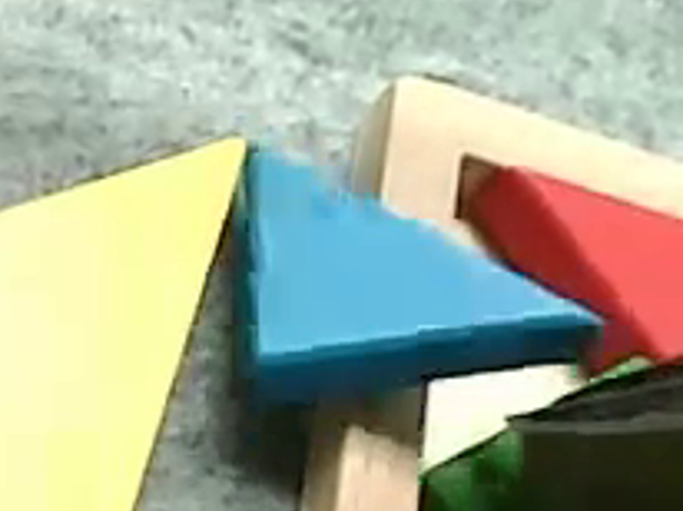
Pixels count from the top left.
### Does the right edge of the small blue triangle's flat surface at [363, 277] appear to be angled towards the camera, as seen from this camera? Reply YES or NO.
NO

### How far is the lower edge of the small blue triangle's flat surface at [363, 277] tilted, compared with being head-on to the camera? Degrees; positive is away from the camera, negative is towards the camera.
-44

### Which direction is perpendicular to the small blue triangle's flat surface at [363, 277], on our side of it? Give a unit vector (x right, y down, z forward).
(0.10, -0.70, -0.71)

